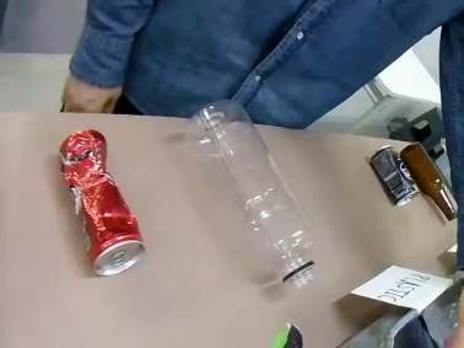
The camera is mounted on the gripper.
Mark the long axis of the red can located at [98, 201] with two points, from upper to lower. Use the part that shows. [72, 134] and [129, 267]
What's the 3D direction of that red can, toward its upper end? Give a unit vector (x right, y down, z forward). [-0.48, -0.79, 0.38]
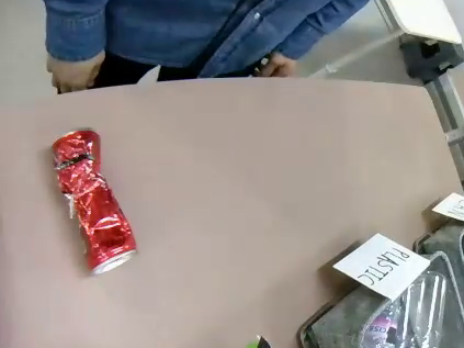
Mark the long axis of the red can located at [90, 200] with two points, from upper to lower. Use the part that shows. [68, 133] and [117, 266]
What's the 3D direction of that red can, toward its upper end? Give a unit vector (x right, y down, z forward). [-0.42, -0.88, 0.22]
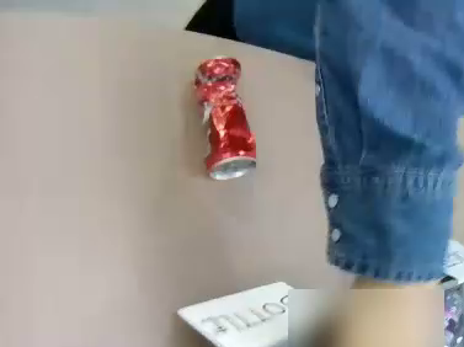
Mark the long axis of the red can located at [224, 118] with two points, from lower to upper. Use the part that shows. [236, 177] and [212, 58]
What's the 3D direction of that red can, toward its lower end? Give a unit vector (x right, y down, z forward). [0.23, 0.93, -0.30]
